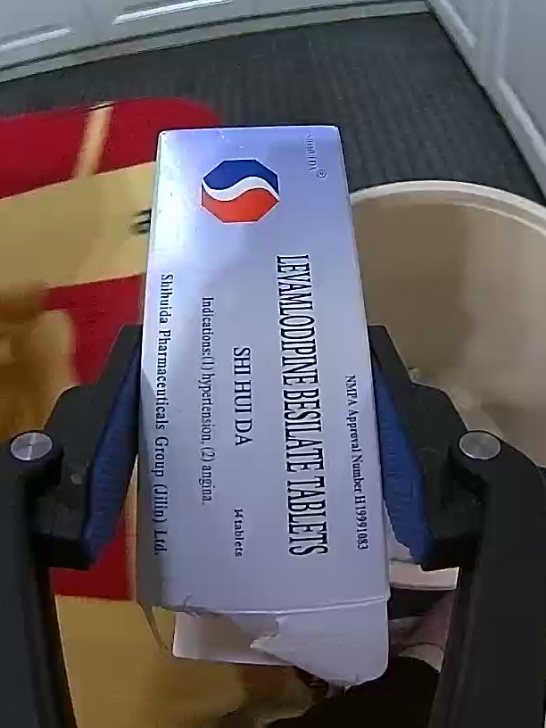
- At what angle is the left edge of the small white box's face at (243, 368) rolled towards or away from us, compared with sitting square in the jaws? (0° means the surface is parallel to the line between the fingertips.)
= Away by 1 degree.
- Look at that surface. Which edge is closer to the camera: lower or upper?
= Lower.
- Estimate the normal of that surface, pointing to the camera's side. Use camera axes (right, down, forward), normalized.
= (0.04, -0.26, -0.97)
